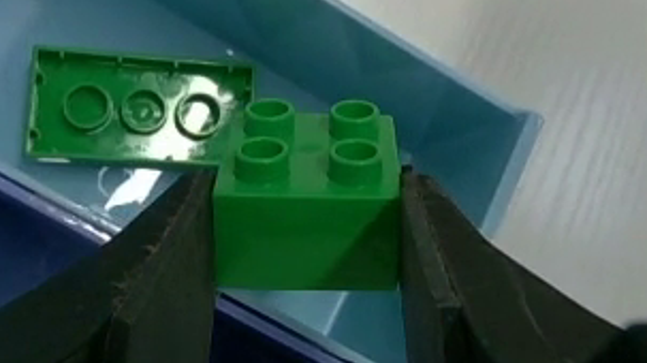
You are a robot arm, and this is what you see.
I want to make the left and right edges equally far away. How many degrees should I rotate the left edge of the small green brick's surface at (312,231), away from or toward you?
Turn it toward me by 5°.

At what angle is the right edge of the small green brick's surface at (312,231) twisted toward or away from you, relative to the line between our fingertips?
Toward by 3°.

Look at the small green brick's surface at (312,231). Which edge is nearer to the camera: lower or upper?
Upper.

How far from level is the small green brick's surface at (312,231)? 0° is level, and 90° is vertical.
42°.

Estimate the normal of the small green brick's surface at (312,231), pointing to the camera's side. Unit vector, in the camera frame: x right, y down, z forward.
(-0.07, 0.52, -0.85)

